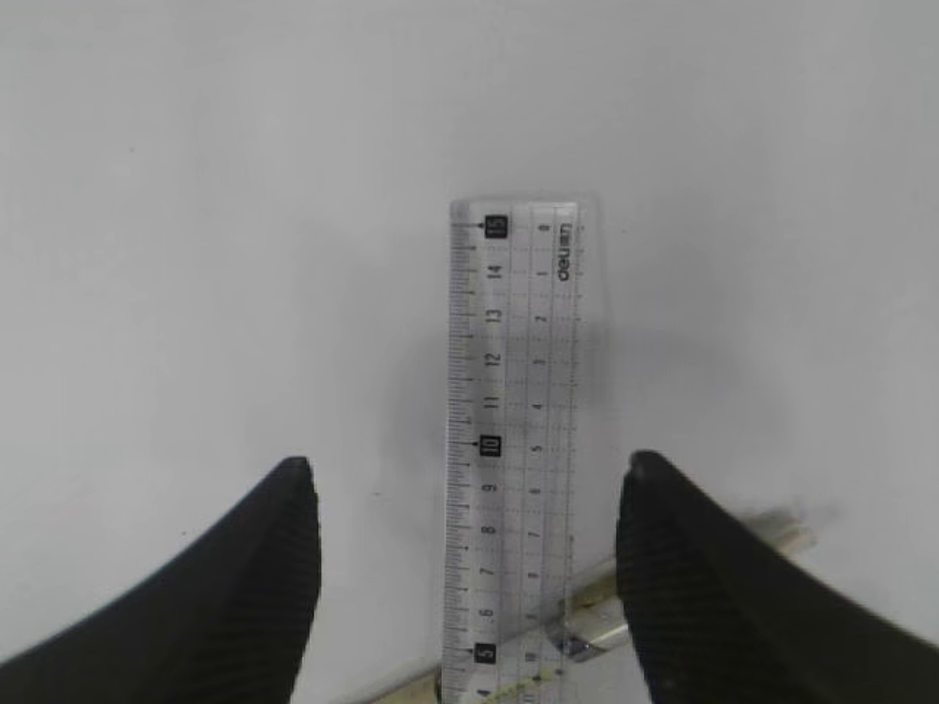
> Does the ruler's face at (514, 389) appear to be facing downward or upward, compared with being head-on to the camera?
Downward.
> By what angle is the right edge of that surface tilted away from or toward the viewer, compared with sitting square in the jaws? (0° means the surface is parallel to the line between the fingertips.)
7 degrees toward the viewer.
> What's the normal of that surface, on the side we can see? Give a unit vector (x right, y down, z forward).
x=-0.09, y=0.24, z=-0.97
